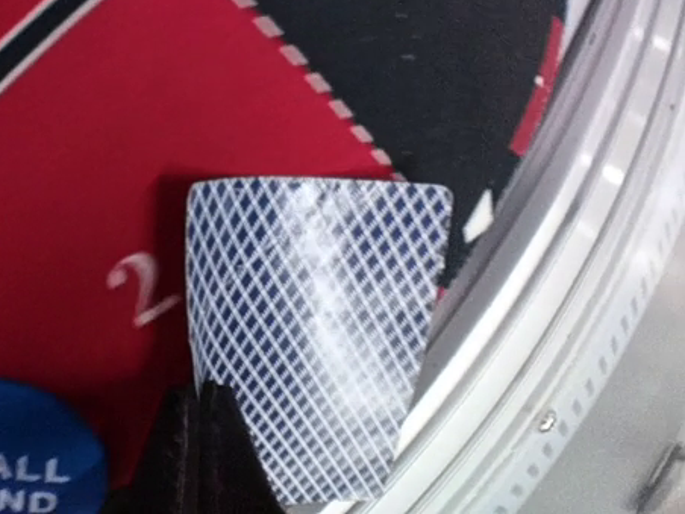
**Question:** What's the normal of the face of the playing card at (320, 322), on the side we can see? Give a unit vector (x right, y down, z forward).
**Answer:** [0.45, 0.27, -0.85]

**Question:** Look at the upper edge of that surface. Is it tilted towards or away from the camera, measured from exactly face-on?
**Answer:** towards

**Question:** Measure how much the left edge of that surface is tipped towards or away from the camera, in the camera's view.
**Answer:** towards by 26 deg

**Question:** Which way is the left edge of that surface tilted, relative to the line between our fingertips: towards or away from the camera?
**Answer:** towards

